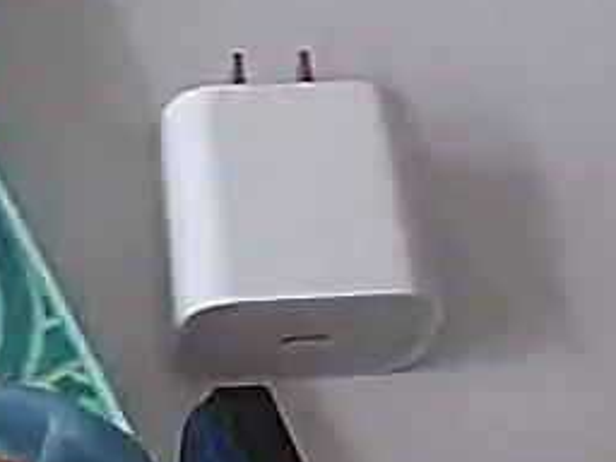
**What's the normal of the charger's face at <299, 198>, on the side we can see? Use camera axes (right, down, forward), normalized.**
(0.13, -0.52, -0.84)

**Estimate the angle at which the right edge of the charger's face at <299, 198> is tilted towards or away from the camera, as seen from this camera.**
8 degrees away

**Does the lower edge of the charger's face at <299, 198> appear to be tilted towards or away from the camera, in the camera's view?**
towards

